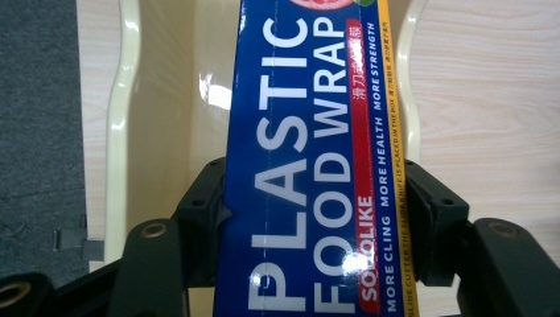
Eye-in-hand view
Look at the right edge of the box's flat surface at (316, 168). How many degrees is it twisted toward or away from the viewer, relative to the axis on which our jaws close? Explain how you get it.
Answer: Normal (right, down, forward): (0.00, -0.30, -0.96)
Line between the fingertips: (1.00, 0.00, 0.00)
Result: 0°
